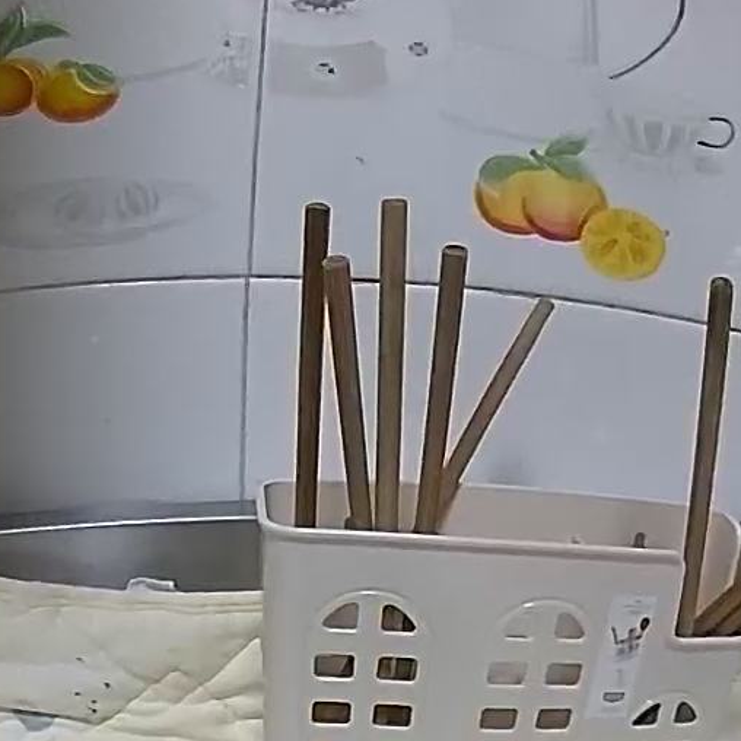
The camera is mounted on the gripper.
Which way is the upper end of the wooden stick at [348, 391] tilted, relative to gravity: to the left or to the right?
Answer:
to the left
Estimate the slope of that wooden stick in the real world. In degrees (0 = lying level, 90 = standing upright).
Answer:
66°
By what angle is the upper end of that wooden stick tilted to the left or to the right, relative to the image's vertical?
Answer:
6° to the left
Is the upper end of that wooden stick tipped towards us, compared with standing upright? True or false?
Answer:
true
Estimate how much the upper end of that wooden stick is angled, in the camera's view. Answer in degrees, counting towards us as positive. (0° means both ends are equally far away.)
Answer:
32
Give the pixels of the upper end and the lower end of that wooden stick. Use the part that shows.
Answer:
[335, 254] and [361, 529]
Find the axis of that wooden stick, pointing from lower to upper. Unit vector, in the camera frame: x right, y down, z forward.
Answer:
(-0.06, -0.86, -0.50)
